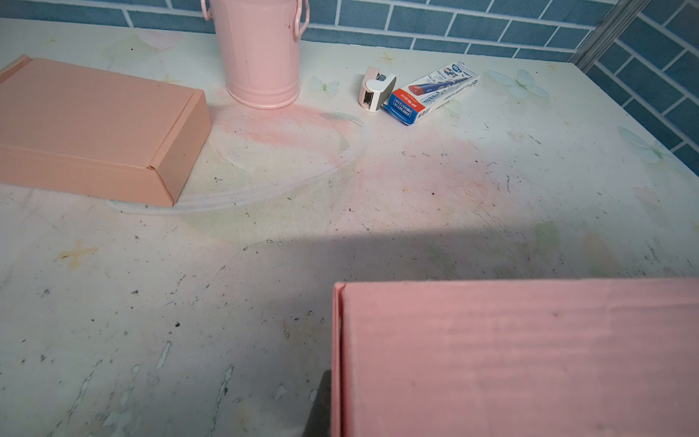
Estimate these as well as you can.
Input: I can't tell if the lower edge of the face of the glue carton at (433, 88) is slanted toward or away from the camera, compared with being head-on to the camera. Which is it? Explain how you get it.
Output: Normal (right, down, forward): (0.24, -0.52, -0.82)
Result: Toward
